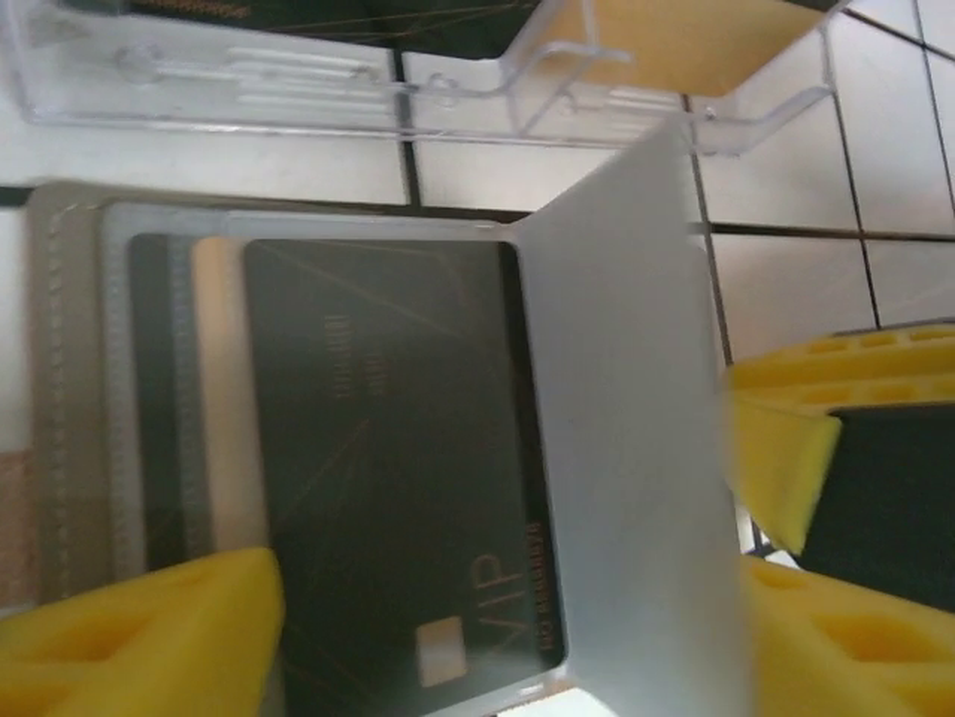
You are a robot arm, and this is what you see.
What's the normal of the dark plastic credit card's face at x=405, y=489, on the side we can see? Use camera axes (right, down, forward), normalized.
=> (0.51, -0.14, -0.85)
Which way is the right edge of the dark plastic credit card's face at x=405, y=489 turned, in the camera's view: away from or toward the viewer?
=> Away from the viewer
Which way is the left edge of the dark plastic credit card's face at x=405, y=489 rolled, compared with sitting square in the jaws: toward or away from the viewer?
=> Toward the viewer
